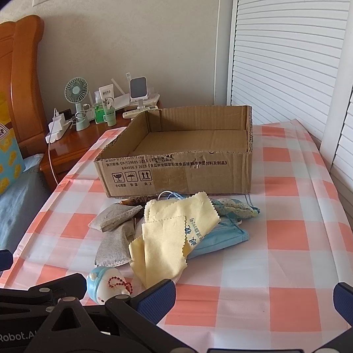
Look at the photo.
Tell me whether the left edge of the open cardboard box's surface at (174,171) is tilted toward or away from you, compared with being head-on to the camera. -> away
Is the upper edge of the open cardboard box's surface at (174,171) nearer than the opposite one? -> yes
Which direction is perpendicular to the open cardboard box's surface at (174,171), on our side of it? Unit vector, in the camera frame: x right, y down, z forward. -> [-0.19, 0.56, -0.81]
